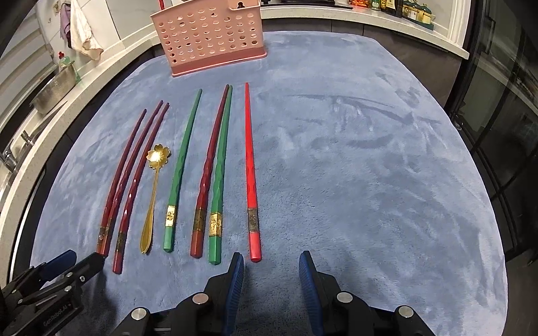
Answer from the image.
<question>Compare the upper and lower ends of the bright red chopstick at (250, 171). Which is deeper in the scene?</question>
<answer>The upper end</answer>
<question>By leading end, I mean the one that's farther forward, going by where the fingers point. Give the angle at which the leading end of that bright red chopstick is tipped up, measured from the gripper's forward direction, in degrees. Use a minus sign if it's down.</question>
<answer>45</answer>
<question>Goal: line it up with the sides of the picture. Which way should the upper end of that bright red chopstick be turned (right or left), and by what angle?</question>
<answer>Turn it right by 3 deg</answer>
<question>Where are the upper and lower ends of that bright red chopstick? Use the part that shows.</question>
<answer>(246, 82) and (256, 261)</answer>
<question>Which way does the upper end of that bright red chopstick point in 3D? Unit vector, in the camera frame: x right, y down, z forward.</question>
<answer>[-0.09, -0.75, 0.65]</answer>
